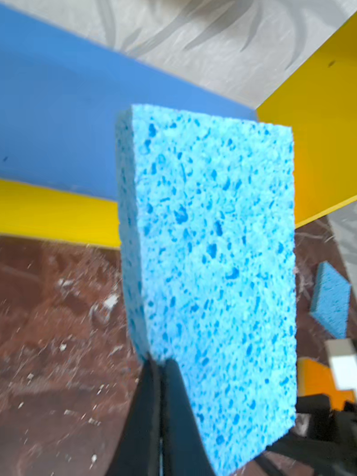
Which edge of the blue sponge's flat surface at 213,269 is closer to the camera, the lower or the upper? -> upper
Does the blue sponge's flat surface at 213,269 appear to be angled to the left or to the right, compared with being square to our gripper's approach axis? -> right
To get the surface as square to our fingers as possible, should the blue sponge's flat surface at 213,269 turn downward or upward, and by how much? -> turn it 26 deg down
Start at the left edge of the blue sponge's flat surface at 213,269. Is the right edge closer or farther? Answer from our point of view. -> farther
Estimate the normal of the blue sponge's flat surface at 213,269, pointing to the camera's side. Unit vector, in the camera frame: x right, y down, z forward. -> [0.49, 0.10, -0.87]
